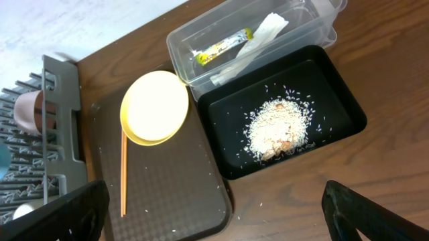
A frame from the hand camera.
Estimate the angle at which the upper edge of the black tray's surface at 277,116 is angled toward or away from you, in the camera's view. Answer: 15° away from me.
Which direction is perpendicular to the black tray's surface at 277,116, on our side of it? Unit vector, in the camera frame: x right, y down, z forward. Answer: (-0.30, -0.25, -0.92)
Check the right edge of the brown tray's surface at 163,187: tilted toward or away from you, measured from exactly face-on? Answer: Toward me.
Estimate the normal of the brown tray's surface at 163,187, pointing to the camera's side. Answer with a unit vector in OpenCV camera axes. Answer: (-0.30, -0.24, -0.92)
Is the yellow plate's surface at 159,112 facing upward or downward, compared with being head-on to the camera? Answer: Upward.
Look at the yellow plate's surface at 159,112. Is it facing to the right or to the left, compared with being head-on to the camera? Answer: To the left.
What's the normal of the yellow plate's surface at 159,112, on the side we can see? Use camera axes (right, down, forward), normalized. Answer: (-0.31, -0.22, -0.92)
